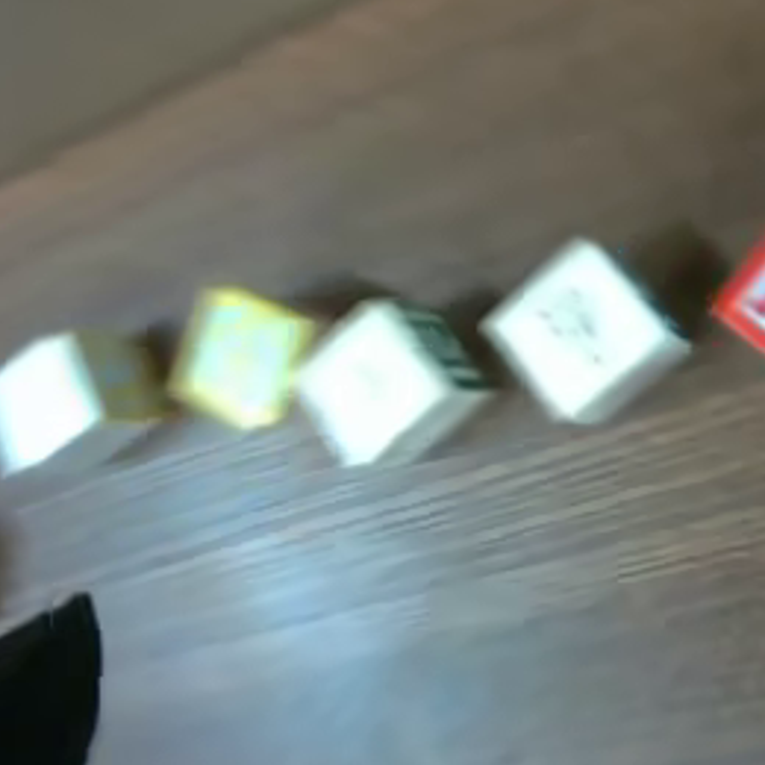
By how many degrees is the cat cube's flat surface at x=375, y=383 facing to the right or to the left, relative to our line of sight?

to the left by 30 degrees

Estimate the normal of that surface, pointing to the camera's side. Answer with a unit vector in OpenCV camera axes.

[-0.49, -0.01, -0.87]

